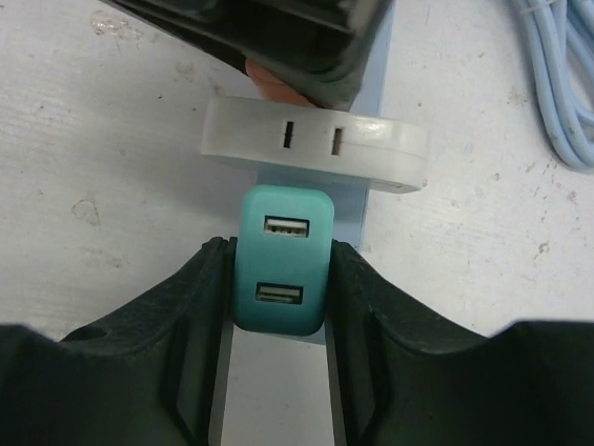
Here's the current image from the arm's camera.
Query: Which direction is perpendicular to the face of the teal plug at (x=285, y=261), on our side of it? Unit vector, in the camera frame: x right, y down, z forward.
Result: x=0.00, y=0.06, z=-1.00
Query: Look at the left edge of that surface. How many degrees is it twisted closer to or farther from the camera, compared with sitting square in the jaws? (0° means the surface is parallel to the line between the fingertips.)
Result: farther by 1°
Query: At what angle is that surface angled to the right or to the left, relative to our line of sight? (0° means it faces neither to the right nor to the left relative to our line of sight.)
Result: left by 1°
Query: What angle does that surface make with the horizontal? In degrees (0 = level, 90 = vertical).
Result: 15°
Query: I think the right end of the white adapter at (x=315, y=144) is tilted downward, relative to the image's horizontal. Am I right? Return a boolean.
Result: true
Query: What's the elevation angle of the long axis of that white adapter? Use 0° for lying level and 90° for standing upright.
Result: 15°
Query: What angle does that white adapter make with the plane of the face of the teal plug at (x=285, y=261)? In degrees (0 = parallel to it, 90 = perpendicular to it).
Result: 1°
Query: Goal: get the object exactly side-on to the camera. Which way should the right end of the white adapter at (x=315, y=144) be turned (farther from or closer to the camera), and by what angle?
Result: 0°
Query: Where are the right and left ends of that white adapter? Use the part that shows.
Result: (x=426, y=168) and (x=205, y=122)
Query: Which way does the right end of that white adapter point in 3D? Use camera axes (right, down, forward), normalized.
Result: x=0.98, y=0.21, z=-0.01
